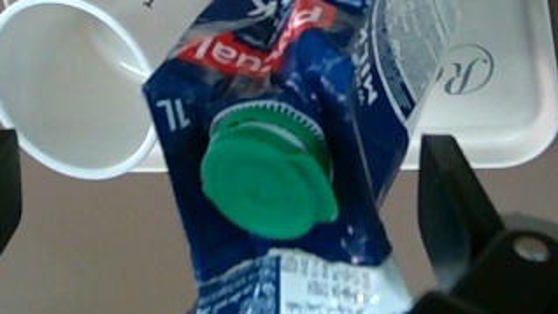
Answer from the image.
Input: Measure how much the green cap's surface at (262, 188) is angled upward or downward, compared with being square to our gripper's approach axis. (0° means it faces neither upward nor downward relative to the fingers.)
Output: Downward by 12 degrees.
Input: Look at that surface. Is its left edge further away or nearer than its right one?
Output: Further away.
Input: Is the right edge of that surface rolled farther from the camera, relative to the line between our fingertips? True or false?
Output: False.
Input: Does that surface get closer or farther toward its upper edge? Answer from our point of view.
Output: Closer.
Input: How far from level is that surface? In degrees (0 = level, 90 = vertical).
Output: 4 degrees.
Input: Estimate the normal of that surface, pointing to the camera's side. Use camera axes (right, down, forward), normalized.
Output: (-0.28, 0.60, -0.75)
